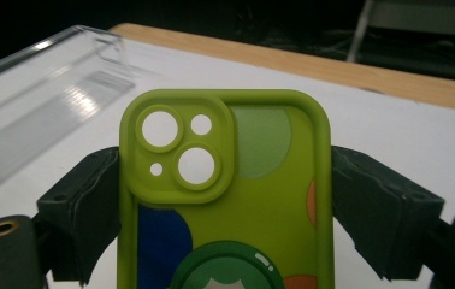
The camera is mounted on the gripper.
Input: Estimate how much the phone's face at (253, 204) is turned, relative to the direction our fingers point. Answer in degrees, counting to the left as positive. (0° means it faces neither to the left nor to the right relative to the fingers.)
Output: 4
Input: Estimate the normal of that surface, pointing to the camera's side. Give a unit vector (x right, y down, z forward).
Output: (0.05, -0.07, -1.00)
